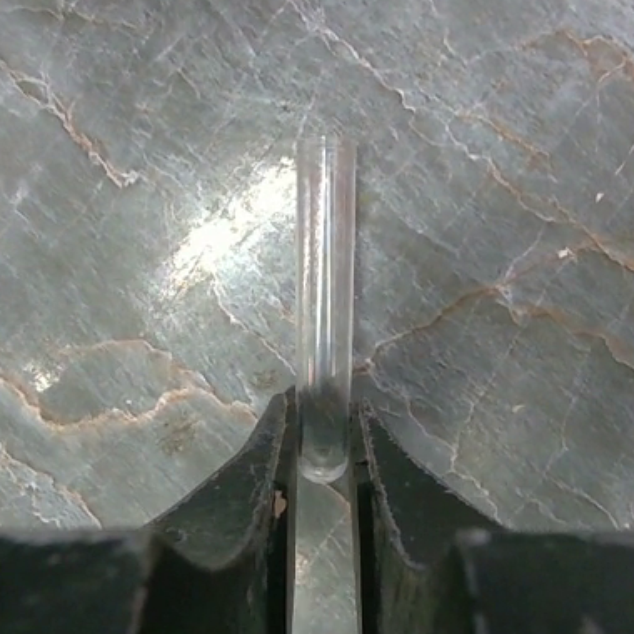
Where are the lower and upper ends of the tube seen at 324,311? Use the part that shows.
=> 320,482 and 328,137
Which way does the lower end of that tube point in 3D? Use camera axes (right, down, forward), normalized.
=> (-0.02, 1.00, 0.08)
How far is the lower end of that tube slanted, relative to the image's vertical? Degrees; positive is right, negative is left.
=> -1
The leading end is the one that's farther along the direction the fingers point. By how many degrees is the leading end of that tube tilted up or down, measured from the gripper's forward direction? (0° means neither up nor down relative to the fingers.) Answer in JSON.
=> {"direction": "up", "degrees": 45}
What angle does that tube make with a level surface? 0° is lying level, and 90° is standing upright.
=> 1 degree
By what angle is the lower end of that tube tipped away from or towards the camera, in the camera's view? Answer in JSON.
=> {"direction": "away", "degrees": 4}
